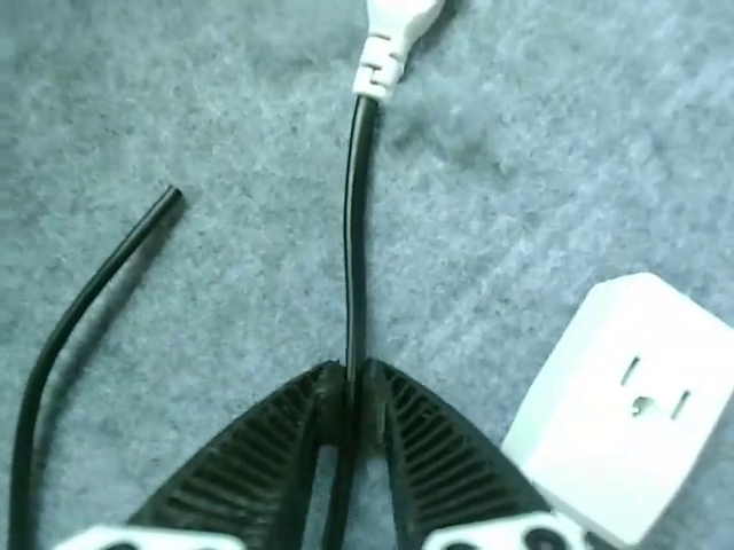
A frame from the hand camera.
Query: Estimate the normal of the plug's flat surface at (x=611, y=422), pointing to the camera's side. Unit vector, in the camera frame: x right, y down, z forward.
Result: x=-0.03, y=-0.12, z=-0.99
